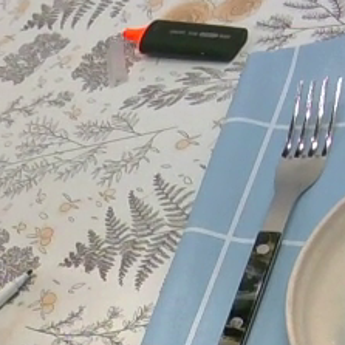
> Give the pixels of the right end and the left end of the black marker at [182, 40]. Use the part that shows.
[245, 44] and [122, 37]
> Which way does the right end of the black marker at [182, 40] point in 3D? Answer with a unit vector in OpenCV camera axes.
x=0.85, y=0.24, z=-0.47
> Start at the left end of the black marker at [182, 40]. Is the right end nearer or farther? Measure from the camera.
Nearer
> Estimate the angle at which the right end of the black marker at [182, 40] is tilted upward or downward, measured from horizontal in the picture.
Down by 4 degrees
